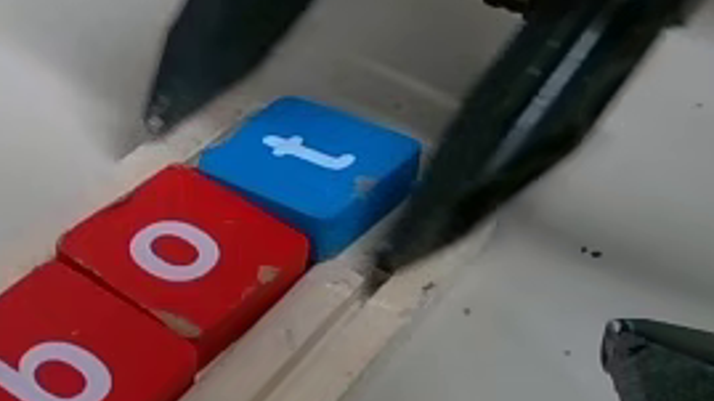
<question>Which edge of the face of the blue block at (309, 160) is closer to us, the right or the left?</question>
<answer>the left edge</answer>
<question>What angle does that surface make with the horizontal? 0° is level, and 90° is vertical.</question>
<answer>4°</answer>
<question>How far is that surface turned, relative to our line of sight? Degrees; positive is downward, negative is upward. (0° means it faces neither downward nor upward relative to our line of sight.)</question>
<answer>-55</answer>
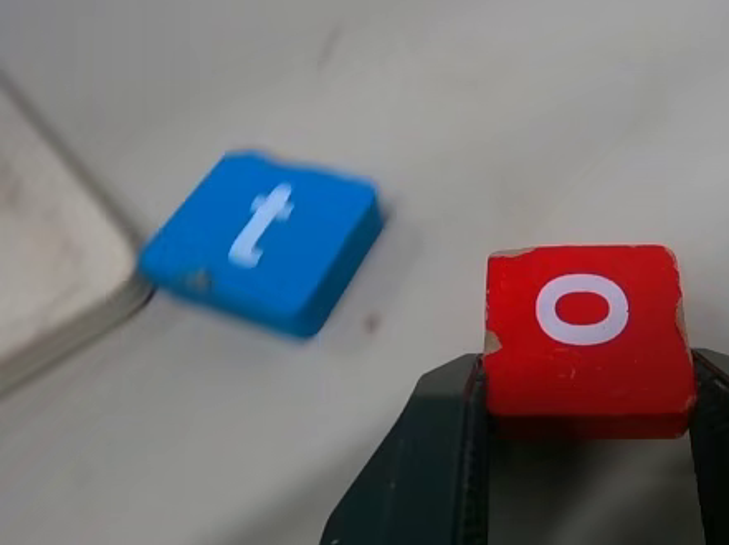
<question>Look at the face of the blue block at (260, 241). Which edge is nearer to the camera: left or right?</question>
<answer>the right edge</answer>
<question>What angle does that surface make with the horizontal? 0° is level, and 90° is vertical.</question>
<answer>2°</answer>
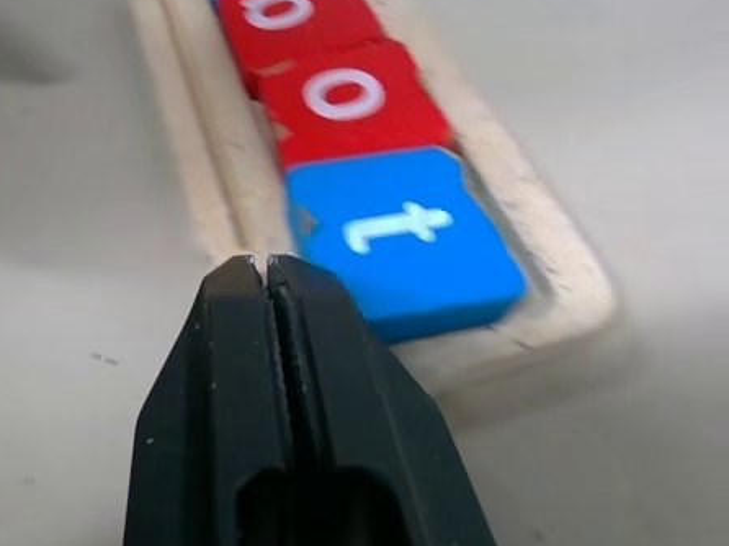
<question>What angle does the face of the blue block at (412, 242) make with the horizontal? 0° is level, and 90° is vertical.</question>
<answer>3°</answer>
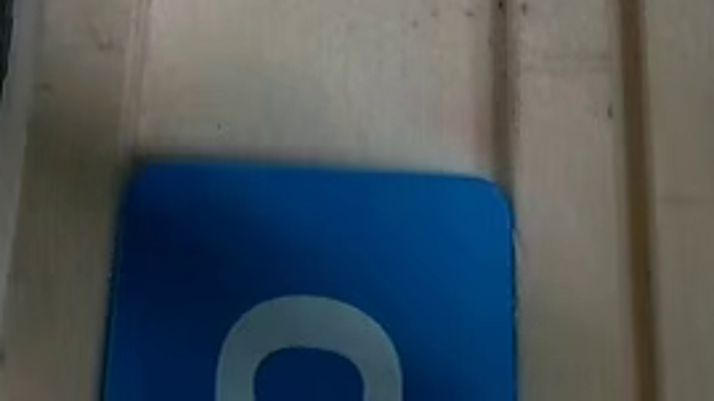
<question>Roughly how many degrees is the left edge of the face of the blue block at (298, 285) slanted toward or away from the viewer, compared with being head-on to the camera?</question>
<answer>5° away from the viewer</answer>
